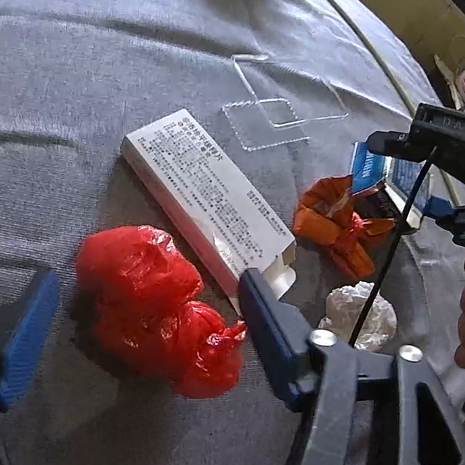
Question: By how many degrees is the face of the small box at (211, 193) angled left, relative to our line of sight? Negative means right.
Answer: -24

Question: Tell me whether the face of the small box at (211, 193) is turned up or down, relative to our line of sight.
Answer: Up

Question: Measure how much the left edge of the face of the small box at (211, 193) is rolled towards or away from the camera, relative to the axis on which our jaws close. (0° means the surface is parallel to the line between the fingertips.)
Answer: 11 degrees towards

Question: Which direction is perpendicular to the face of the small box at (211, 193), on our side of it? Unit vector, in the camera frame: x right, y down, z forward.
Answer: (0.43, -0.30, -0.85)

